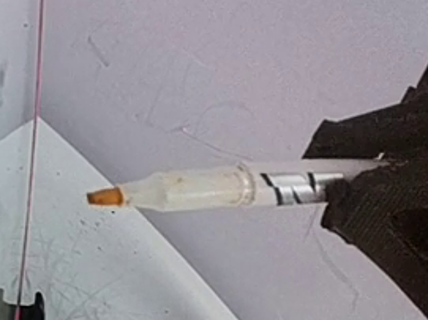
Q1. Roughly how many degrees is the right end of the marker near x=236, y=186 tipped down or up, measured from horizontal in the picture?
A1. up by 6°

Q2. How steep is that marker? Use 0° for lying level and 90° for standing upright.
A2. 41°

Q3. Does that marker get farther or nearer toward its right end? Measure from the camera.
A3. farther

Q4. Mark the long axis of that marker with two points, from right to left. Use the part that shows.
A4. x=385, y=173 and x=88, y=204

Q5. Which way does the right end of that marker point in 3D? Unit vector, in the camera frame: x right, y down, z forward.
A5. [0.90, -0.11, 0.42]

